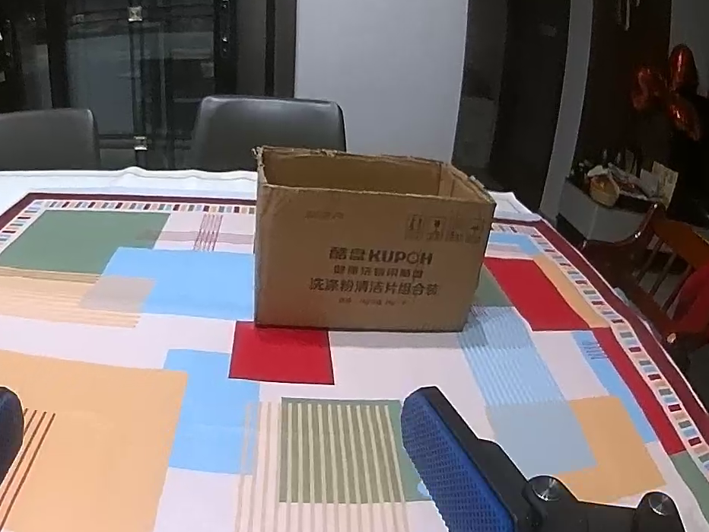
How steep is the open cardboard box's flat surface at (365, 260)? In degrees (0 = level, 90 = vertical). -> 89°
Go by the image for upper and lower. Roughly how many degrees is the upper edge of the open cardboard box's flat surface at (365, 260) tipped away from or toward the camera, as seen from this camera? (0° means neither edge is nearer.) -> Toward the camera by 29°
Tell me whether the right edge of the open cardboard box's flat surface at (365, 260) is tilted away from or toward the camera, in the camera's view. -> Away from the camera
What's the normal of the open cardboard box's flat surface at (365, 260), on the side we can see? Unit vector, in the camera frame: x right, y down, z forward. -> x=0.16, y=0.49, z=-0.86
